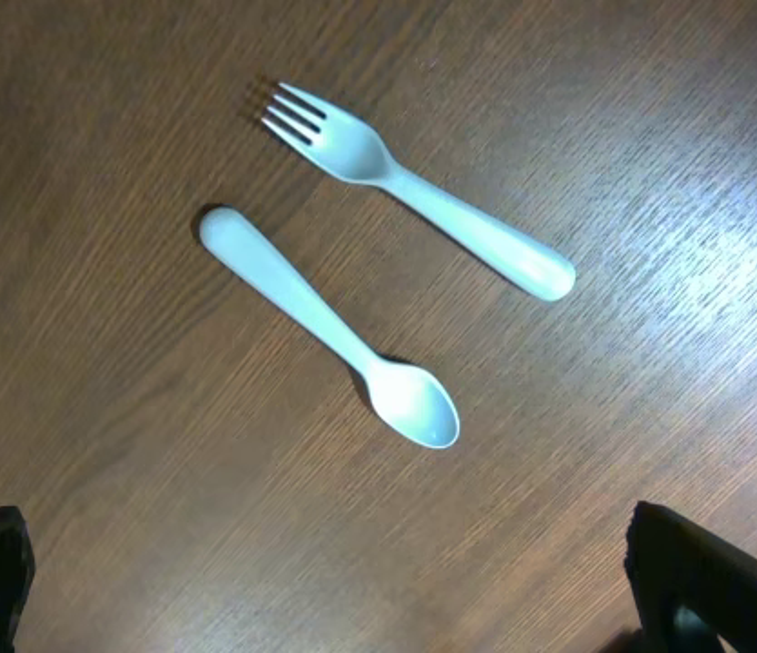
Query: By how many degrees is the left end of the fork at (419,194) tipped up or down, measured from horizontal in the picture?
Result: 33° up
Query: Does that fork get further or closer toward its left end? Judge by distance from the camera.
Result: Closer
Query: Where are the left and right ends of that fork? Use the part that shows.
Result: (271,98) and (568,291)
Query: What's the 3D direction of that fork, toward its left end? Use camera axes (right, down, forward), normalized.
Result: (-0.83, -0.49, -0.28)
